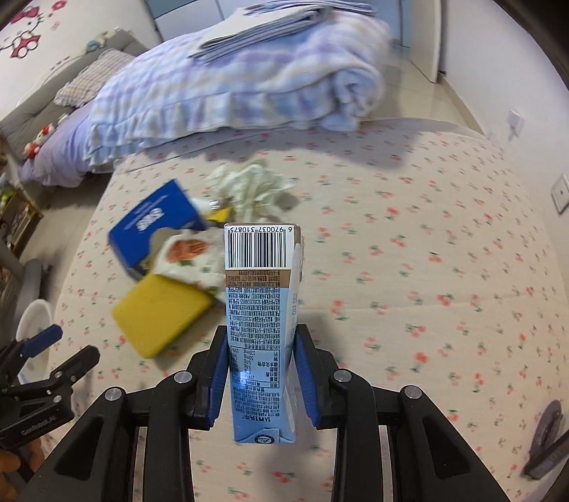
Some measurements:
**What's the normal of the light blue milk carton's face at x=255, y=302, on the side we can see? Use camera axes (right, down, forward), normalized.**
(0.04, -0.03, -1.00)

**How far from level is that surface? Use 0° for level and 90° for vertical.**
29°

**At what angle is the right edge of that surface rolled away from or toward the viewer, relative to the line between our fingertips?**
toward the viewer by 3°

